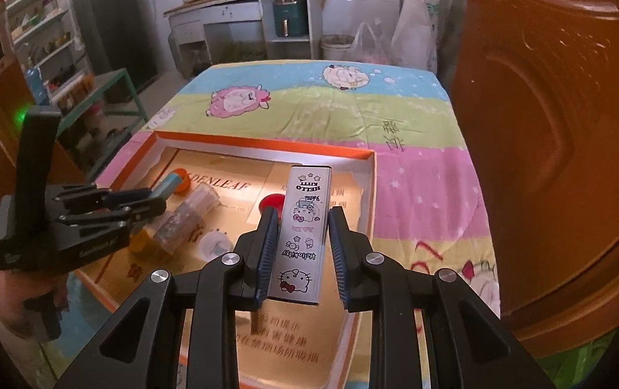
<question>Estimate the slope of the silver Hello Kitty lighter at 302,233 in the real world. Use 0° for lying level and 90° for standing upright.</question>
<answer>10°</answer>
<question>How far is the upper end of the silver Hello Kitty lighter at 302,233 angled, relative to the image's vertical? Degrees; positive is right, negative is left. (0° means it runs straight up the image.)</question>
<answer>7</answer>
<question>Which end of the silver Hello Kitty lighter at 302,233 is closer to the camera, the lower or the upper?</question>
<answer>the lower end</answer>
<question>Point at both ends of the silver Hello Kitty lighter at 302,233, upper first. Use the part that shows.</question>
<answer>310,163 and 294,303</answer>
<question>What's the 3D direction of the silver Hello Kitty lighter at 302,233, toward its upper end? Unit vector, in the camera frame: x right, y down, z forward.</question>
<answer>x=0.09, y=-0.89, z=0.45</answer>
